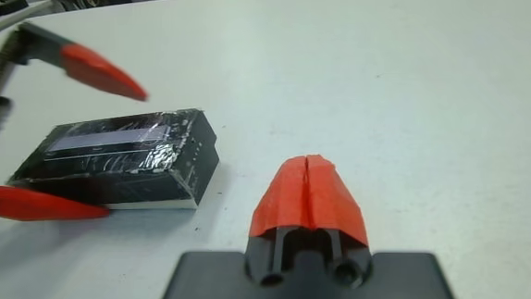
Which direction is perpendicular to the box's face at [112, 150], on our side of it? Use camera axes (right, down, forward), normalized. [-0.24, -0.71, -0.66]
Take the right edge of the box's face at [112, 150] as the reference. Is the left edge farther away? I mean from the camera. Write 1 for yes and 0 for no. 1
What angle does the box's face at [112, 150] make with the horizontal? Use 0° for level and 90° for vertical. 4°
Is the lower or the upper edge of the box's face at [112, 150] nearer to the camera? the lower edge
